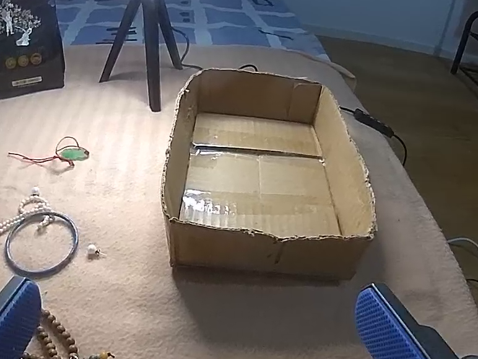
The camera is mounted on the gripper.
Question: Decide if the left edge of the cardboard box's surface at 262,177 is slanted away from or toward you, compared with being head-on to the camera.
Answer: toward

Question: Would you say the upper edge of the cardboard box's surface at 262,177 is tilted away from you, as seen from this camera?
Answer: yes

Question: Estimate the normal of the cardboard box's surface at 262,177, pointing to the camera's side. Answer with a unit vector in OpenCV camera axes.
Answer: (0.12, -0.75, -0.65)

